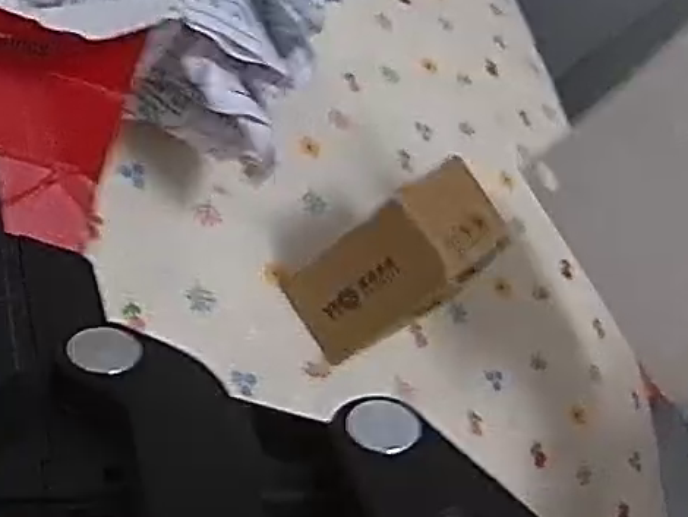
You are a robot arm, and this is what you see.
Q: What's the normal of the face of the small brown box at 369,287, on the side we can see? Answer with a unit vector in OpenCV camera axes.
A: [-0.56, 0.36, -0.74]
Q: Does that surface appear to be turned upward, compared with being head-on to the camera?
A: No
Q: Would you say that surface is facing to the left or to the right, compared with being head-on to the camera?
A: To the left
